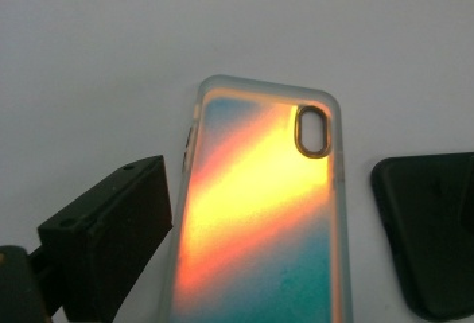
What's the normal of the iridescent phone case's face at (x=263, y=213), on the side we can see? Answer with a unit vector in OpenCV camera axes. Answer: [0.07, -0.41, -0.91]
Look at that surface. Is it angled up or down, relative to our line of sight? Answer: up
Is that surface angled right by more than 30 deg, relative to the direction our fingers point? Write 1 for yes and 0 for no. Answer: 0
